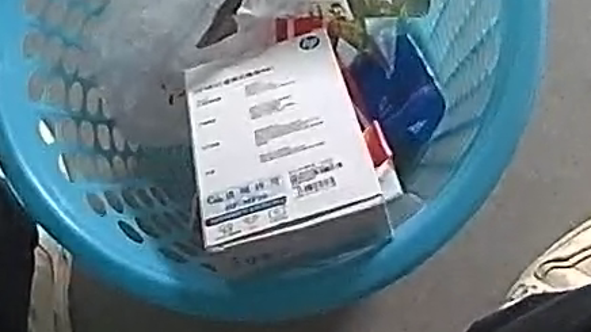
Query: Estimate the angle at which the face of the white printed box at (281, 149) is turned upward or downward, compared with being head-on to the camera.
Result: 43° upward
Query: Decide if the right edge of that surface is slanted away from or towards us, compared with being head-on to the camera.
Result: towards us
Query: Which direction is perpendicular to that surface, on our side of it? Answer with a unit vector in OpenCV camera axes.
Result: x=-0.25, y=-0.65, z=-0.72
